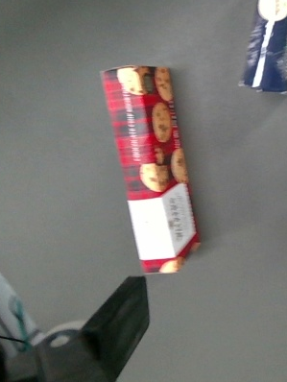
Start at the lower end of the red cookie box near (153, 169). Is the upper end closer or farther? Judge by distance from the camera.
closer

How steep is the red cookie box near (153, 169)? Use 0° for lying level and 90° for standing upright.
0 degrees

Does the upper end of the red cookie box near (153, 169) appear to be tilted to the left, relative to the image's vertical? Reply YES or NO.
YES

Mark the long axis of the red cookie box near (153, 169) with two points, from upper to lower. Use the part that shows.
(132, 65) and (173, 272)

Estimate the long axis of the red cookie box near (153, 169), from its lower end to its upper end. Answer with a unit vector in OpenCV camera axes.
(-0.20, -0.96, -0.19)

